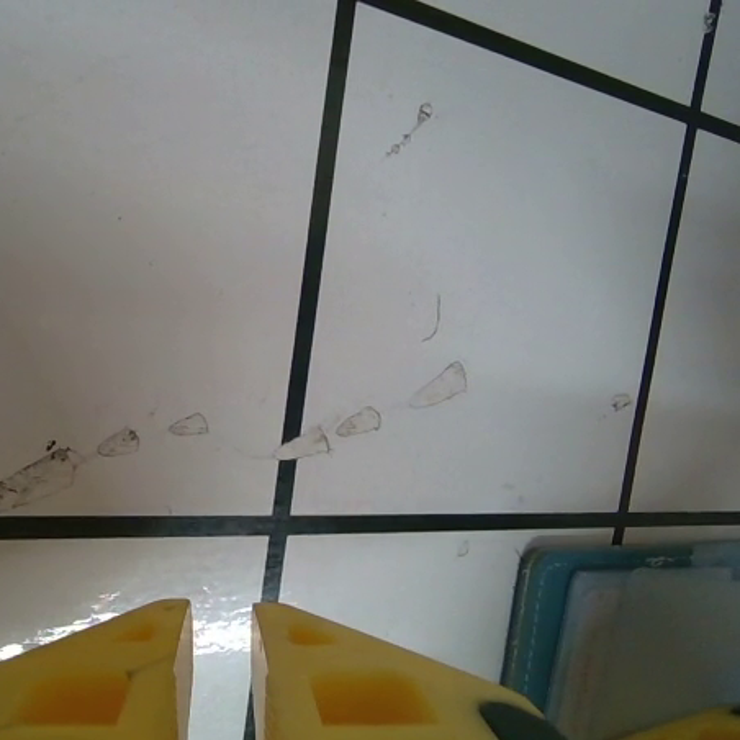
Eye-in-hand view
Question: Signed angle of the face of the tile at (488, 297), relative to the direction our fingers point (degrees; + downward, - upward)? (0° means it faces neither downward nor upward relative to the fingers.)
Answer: -18

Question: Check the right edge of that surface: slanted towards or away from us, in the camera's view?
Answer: away from us

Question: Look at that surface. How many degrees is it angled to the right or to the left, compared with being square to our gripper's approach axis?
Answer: to the right by 24°

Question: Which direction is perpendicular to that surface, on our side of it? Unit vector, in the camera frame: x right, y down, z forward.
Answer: x=0.58, y=0.10, z=-0.81

